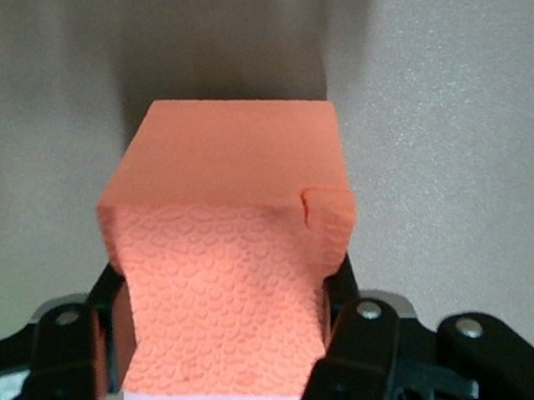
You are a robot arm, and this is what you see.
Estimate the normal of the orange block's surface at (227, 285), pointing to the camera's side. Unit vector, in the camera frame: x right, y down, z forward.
(-0.03, 0.55, -0.83)
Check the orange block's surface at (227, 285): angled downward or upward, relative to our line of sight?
down
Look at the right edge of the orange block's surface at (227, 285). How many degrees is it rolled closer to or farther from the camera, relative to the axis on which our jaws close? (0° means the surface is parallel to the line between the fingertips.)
2° closer
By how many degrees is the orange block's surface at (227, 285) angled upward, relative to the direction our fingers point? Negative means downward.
-13
